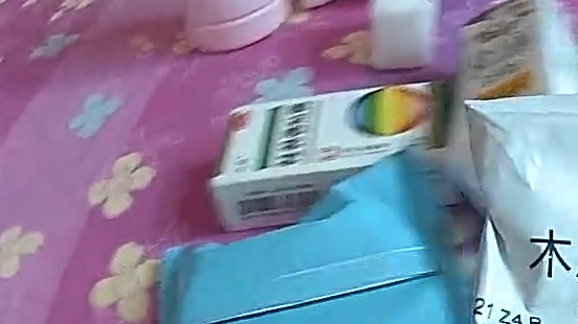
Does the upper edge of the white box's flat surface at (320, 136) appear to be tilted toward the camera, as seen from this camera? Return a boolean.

False

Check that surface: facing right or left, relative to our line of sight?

Left.

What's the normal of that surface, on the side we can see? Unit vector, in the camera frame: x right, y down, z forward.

[-0.24, -0.74, -0.63]

